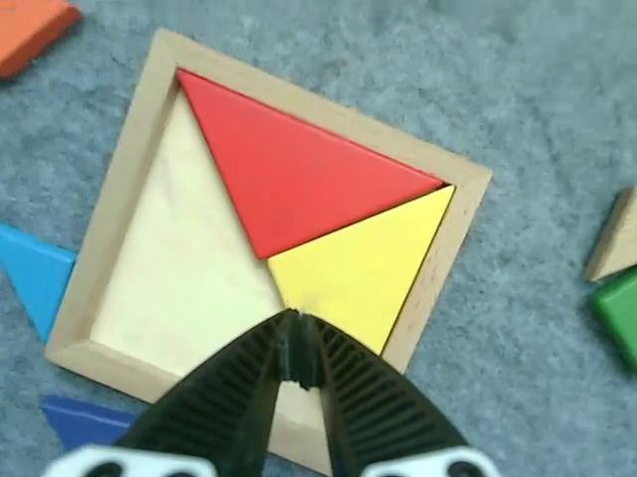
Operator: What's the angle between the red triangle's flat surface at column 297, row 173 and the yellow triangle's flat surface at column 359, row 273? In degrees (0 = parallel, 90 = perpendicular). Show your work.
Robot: Normal (right, down, forward): x=-0.03, y=0.06, z=-1.00
Other normal: x=-0.02, y=0.09, z=-1.00
Result: 2°
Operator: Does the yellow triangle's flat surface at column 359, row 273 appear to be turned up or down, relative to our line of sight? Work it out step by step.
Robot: Normal (right, down, forward): x=-0.02, y=0.09, z=-1.00
Result: Down
